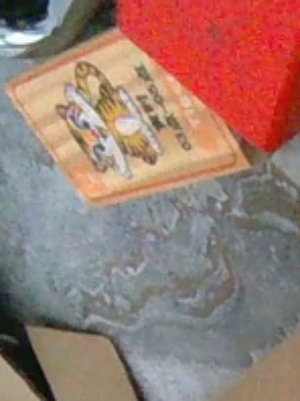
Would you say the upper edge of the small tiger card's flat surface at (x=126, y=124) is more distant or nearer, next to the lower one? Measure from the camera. nearer
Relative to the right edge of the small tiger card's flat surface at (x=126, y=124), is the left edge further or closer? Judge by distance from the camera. further
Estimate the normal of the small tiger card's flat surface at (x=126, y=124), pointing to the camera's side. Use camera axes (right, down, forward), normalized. (-0.68, 0.51, -0.53)
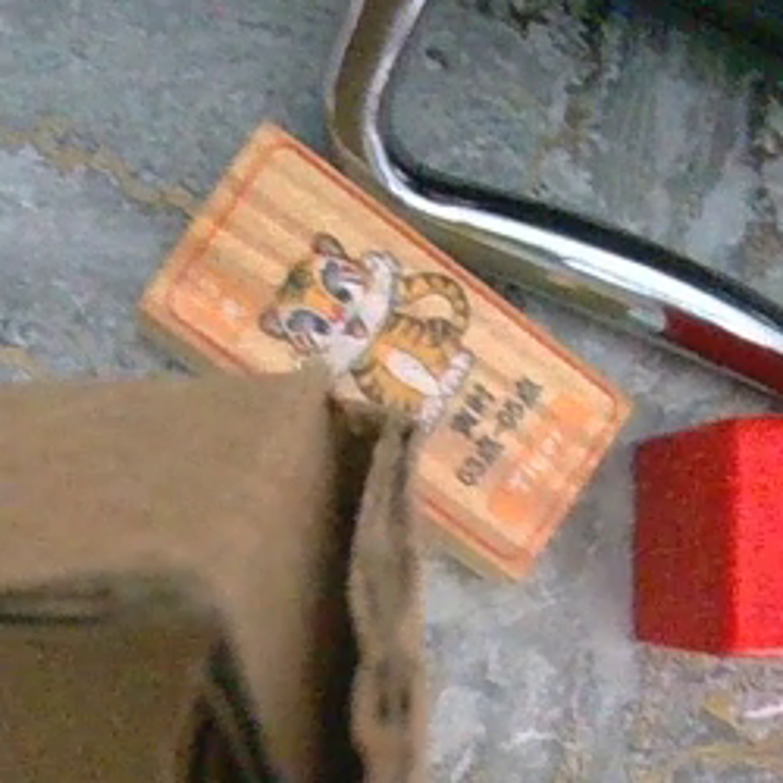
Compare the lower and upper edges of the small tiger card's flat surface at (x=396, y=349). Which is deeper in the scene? the upper edge
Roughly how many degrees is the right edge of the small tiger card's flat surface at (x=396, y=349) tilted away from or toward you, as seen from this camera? 12 degrees away from me
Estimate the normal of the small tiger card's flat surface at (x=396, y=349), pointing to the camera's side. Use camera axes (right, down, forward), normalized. (0.20, -0.13, -0.97)
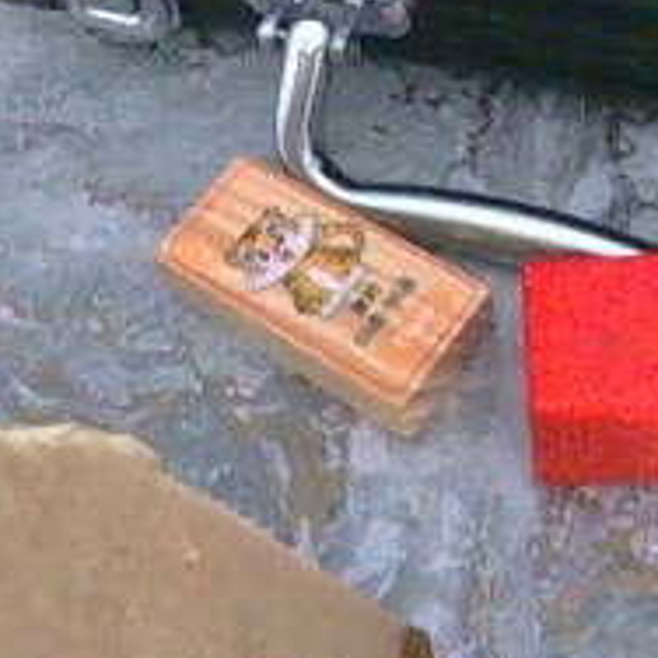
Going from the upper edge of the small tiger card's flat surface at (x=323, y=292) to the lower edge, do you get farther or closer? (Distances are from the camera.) closer
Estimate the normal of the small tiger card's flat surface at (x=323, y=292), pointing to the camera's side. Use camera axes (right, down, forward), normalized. (-0.16, -0.47, -0.87)
